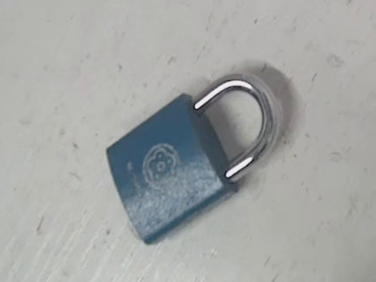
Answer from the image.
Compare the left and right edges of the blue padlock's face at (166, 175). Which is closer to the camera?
the right edge
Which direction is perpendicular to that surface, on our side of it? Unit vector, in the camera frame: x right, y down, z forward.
[-0.45, -0.11, -0.88]
